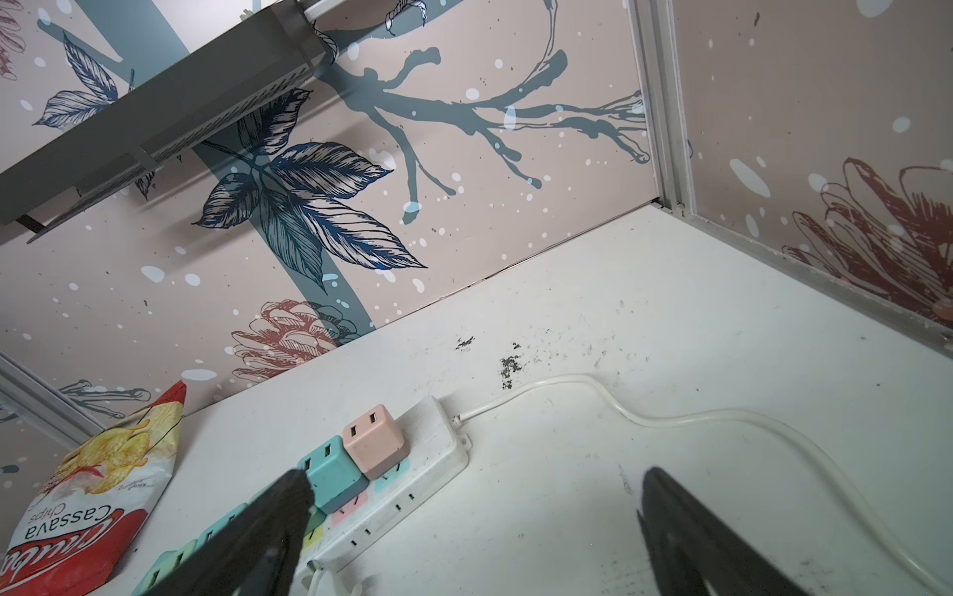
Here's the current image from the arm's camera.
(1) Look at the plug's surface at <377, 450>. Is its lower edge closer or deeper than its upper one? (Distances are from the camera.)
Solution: Deeper.
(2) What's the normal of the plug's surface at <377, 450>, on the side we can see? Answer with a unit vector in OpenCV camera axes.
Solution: (0.42, 0.30, -0.86)
